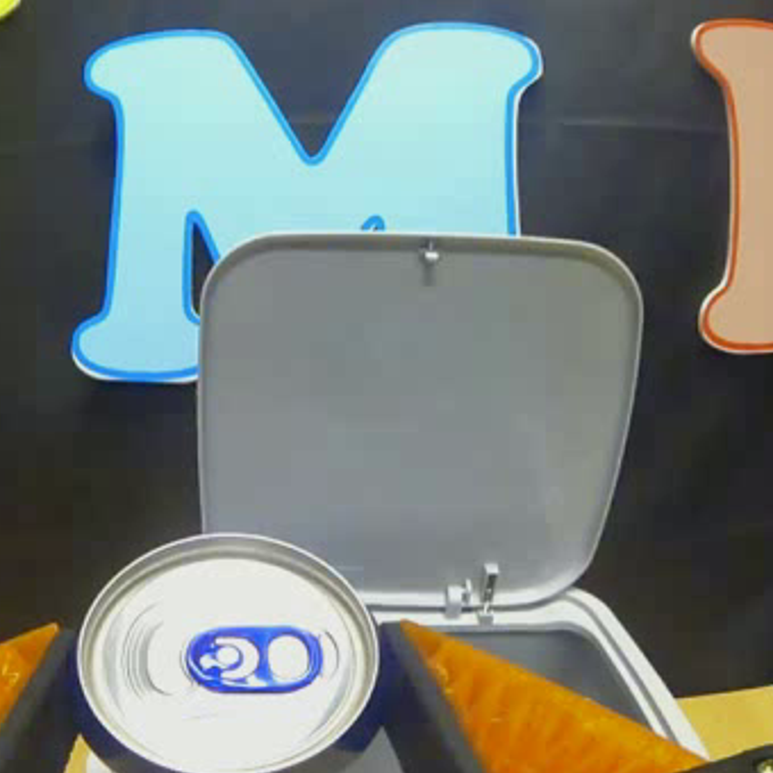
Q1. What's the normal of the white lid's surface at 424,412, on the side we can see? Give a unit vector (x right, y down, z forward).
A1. (0.00, 0.32, -0.95)

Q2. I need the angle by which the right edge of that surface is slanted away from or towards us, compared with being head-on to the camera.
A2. Away by 3 deg.

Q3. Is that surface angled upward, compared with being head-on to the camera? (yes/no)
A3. No.

